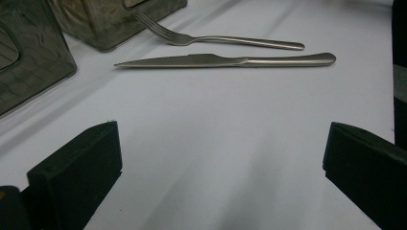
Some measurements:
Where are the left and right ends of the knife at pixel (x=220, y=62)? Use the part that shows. (x=114, y=63) and (x=334, y=61)
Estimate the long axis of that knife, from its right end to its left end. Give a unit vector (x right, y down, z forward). [-0.99, 0.04, -0.13]
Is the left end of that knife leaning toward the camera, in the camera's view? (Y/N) Y
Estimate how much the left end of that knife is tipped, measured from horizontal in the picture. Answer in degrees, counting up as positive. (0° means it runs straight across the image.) -1
